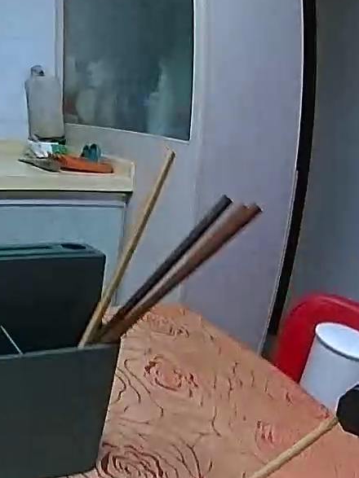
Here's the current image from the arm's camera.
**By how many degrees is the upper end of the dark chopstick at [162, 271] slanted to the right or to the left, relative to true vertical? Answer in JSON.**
{"direction": "right", "degrees": 35}

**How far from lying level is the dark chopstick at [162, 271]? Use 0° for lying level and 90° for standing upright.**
53°

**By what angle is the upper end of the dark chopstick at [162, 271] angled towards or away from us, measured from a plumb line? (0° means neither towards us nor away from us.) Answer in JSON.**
{"direction": "away", "degrees": 16}

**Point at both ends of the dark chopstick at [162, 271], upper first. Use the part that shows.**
[228, 198] and [92, 343]

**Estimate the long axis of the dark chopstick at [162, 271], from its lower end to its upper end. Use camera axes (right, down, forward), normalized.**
(0.69, -0.72, 0.06)

